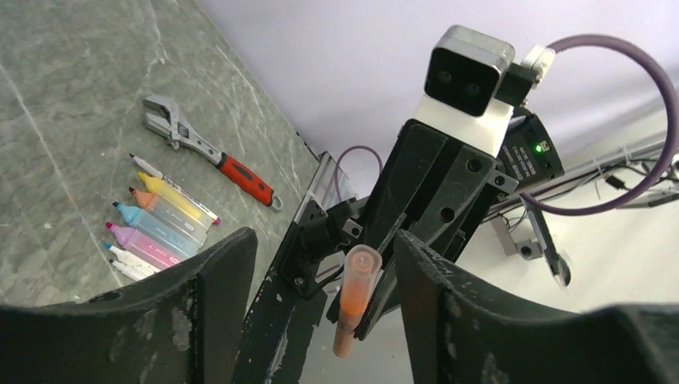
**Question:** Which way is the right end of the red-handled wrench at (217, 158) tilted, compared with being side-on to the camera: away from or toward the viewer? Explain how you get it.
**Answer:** Ends: right (283, 206); left (141, 103)
Axis, left to right (right, down, forward): [0.60, 0.53, 0.61]
Result: away from the viewer

